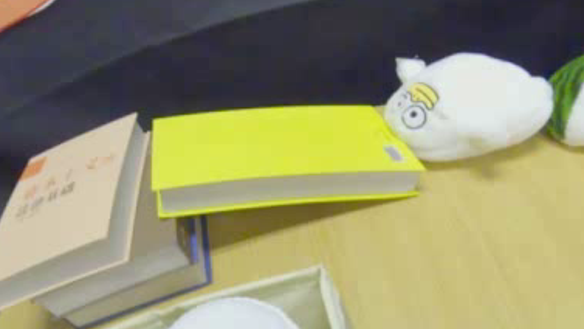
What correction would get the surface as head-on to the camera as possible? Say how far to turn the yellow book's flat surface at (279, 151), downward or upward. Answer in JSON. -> {"turn": "down", "degrees": 59}
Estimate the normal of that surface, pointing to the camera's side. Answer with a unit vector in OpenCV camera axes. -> x=0.06, y=-0.84, z=-0.54
